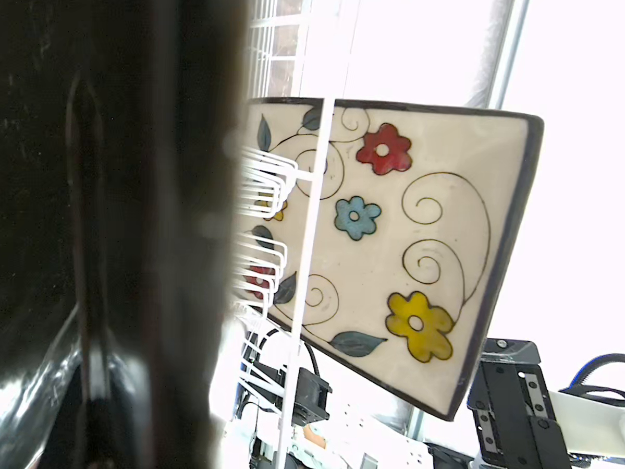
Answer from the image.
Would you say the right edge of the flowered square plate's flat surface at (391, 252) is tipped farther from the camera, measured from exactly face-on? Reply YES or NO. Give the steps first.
Normal (right, down, forward): [-0.50, 0.19, -0.85]
Result: NO
